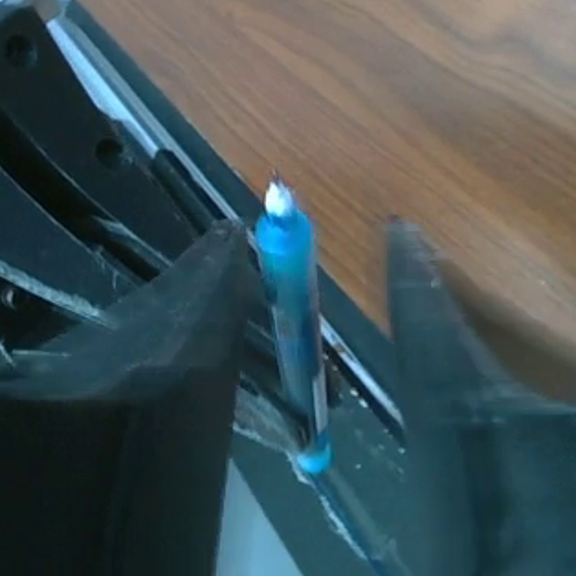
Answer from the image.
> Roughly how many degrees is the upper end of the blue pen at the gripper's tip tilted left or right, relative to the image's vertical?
Left by 8°
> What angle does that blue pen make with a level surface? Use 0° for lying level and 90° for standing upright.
33°
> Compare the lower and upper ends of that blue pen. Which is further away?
The lower end
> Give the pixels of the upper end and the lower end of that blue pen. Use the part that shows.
(276, 178) and (319, 473)
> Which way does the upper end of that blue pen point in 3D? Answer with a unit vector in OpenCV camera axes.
x=-0.09, y=-0.54, z=-0.84
